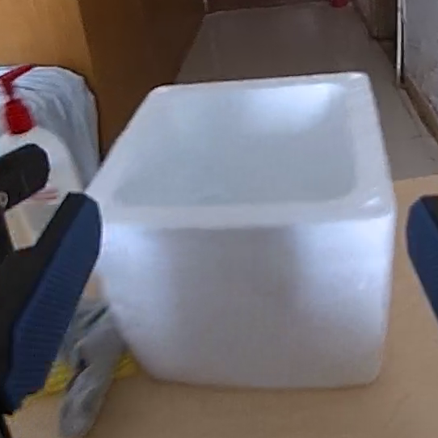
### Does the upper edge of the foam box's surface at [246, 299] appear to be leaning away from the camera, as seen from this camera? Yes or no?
No

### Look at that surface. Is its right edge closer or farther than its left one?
Closer

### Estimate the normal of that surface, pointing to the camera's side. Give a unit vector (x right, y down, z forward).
[-0.16, 0.64, -0.75]

